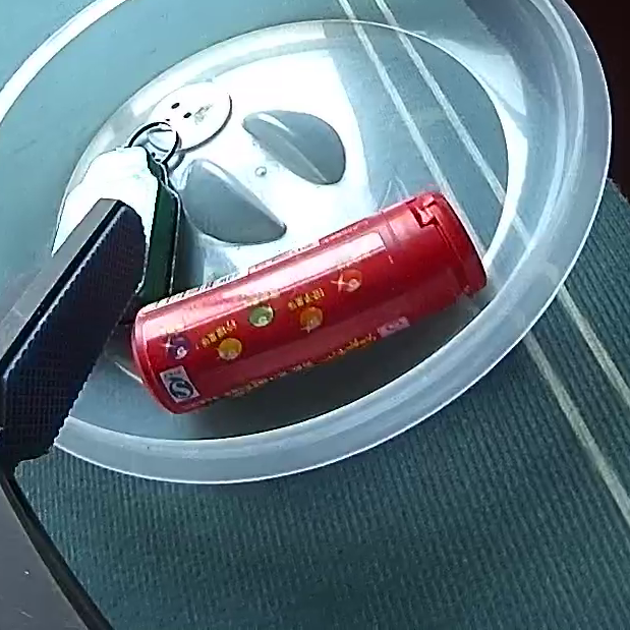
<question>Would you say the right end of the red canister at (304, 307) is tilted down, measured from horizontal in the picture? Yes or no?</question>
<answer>no</answer>
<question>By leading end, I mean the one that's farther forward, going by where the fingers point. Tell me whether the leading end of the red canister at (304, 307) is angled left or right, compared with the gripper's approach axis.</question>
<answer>right</answer>
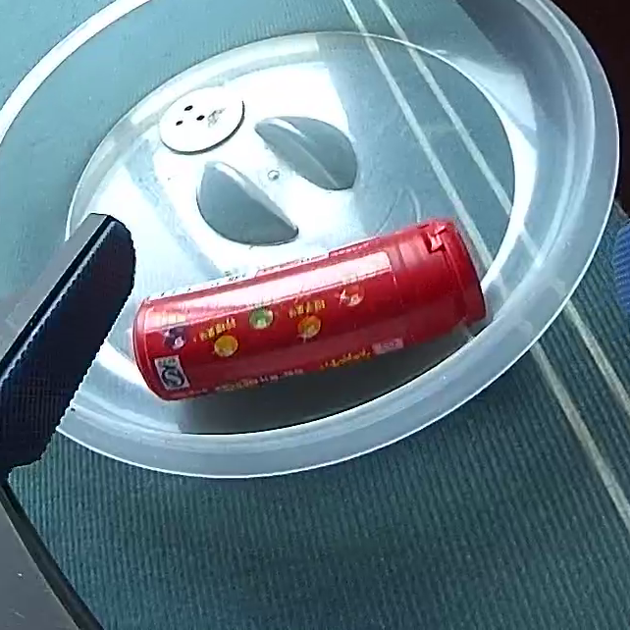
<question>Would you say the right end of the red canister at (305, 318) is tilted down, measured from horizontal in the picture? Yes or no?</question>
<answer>no</answer>
